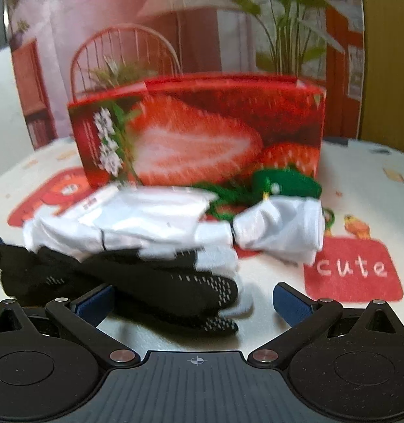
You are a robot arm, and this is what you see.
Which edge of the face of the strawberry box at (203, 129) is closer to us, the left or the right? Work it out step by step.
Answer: Normal (right, down, forward): [-0.28, 0.57, -0.77]
Result: right
